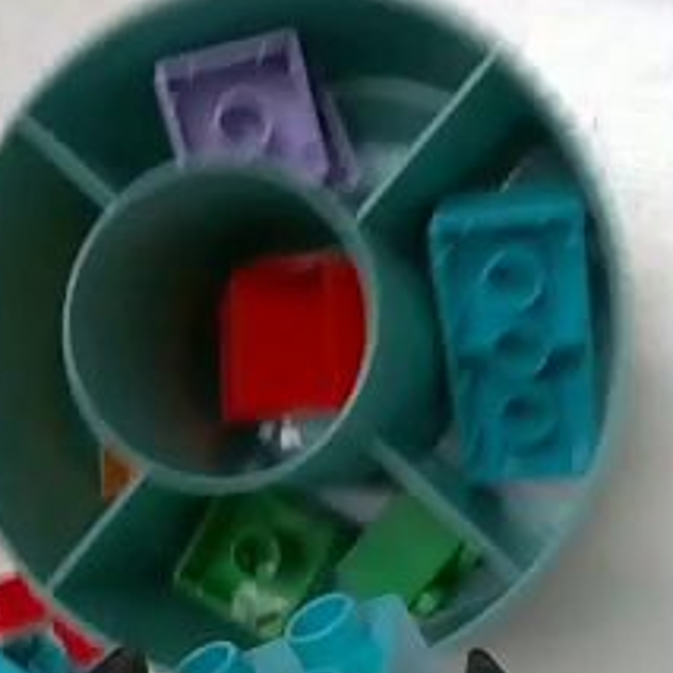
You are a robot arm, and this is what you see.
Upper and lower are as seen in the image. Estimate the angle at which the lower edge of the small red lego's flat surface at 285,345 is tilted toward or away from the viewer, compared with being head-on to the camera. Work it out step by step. Normal (right, down, forward): (-0.47, -0.10, -0.87)
Result: Toward the viewer by 6 degrees.
